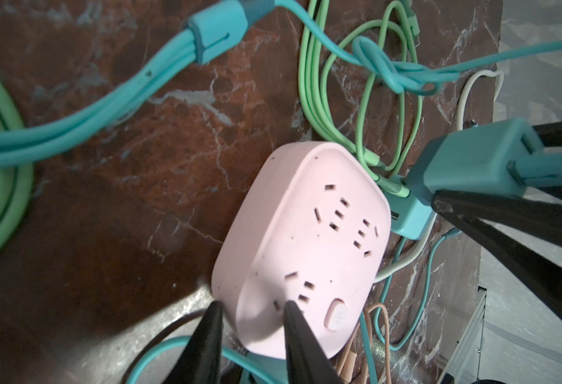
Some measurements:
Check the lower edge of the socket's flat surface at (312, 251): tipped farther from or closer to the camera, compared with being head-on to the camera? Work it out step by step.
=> Normal (right, down, forward): x=0.63, y=0.15, z=-0.76
Result: Farther from the camera
